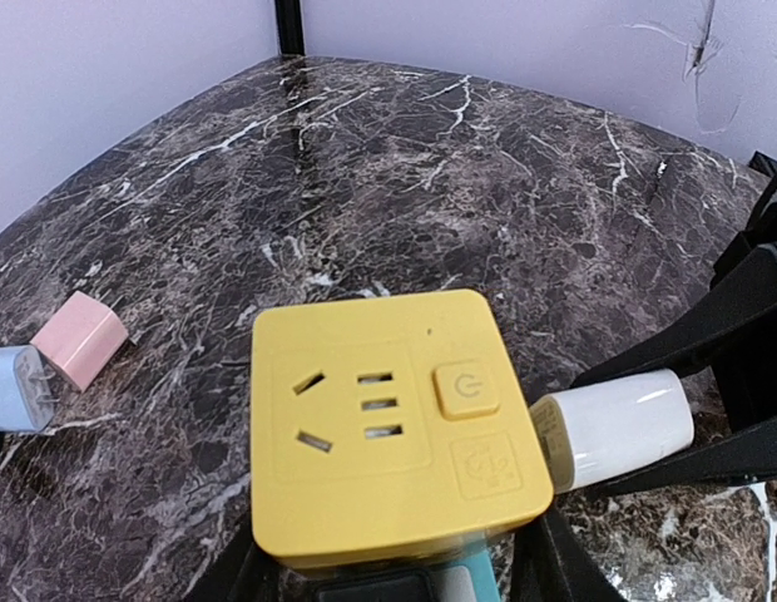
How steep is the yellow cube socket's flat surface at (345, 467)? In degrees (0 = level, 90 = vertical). 2 degrees
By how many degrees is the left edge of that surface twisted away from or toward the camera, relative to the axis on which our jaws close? toward by 1 degree
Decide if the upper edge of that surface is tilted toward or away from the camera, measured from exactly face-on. away
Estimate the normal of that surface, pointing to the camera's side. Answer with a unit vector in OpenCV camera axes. x=0.03, y=-0.65, z=-0.76
